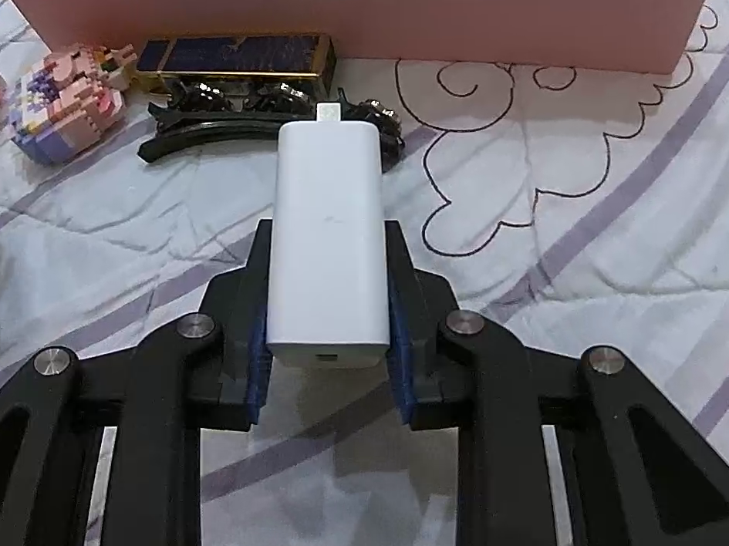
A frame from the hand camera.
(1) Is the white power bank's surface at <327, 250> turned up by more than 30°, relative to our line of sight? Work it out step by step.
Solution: Normal (right, down, forward): x=0.00, y=-0.30, z=-0.96
Result: no
